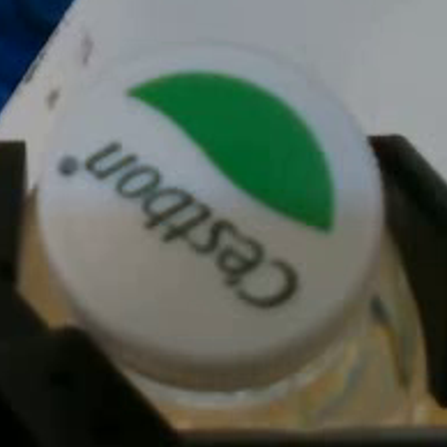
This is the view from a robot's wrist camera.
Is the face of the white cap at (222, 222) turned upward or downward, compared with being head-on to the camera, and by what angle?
Up by 30°.
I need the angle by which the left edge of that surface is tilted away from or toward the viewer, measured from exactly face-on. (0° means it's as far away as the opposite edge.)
Away by 1°.
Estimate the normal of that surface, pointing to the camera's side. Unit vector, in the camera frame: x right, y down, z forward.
(-0.01, -0.49, -0.87)
